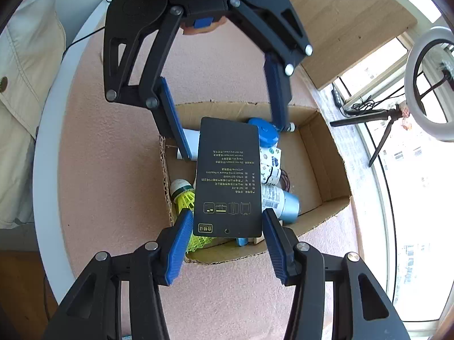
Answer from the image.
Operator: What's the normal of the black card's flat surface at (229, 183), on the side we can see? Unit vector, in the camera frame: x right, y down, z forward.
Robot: x=0.08, y=-0.32, z=-0.95
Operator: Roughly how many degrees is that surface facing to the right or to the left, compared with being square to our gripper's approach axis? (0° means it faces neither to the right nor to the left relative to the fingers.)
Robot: 5° right
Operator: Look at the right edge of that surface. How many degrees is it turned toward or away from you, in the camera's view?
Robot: 6° away
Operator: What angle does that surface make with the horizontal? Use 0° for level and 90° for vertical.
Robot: 14°
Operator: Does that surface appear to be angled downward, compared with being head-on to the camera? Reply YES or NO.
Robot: NO
